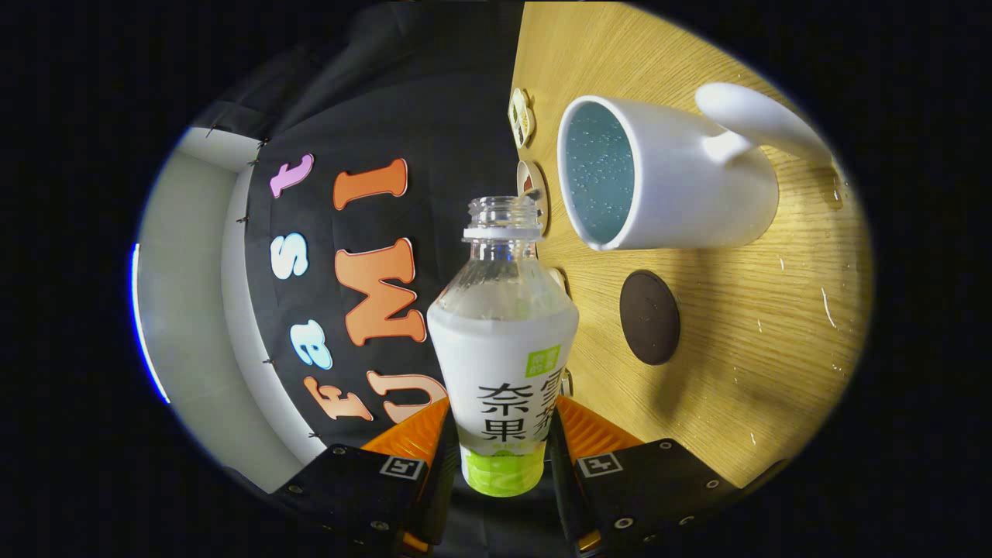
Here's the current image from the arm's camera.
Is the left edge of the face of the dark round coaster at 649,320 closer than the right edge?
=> no
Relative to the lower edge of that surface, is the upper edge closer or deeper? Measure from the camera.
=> closer
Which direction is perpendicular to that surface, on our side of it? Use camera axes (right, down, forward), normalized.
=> [-0.99, 0.12, -0.09]
